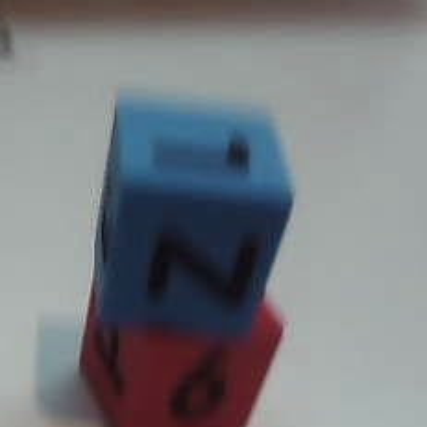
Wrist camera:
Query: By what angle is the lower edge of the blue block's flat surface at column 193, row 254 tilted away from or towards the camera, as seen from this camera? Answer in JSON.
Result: {"direction": "away", "degrees": 33}
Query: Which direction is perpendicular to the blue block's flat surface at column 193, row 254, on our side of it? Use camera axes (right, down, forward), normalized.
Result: [0.11, 0.50, -0.86]
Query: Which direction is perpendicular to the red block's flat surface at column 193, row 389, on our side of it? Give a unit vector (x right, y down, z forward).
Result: [0.42, 0.52, -0.74]
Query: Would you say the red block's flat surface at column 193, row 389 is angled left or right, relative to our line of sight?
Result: right
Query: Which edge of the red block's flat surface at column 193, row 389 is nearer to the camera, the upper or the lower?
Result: the upper edge
